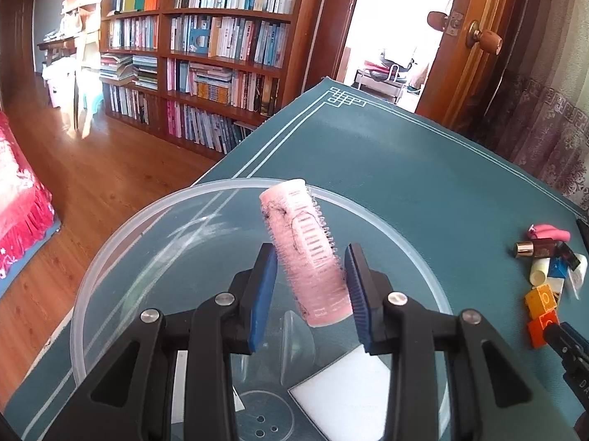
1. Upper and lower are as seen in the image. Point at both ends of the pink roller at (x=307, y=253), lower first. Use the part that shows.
(x=337, y=323) and (x=279, y=183)
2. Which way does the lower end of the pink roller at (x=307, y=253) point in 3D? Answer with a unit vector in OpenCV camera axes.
(0.36, 0.92, -0.15)
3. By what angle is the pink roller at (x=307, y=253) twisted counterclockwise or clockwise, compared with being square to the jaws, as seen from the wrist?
25 degrees CCW.
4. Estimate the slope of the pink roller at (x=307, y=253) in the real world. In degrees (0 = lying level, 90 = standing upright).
25 degrees.
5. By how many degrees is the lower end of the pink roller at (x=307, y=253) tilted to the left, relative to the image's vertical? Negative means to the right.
-22
